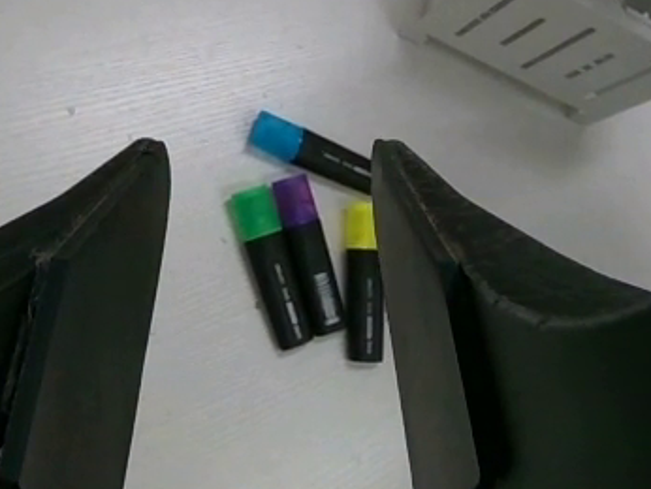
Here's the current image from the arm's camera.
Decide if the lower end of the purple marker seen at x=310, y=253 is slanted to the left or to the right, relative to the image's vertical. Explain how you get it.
Ends: lower x=332, y=332; upper x=288, y=178
Result: Right

